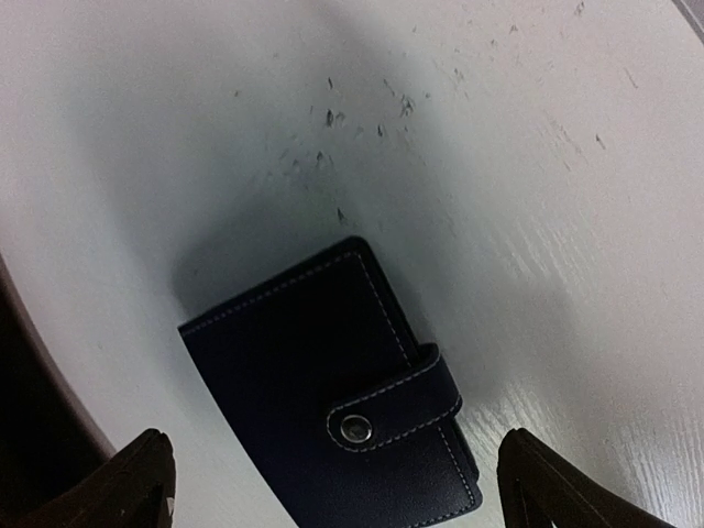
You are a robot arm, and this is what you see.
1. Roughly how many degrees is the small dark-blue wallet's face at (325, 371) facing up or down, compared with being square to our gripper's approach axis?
up by 21°
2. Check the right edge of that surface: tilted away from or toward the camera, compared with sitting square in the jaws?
toward
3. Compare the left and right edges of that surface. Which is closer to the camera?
right
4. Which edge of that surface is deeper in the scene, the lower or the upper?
lower
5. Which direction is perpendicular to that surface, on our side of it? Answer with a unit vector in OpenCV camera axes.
[-0.12, 0.10, -0.99]
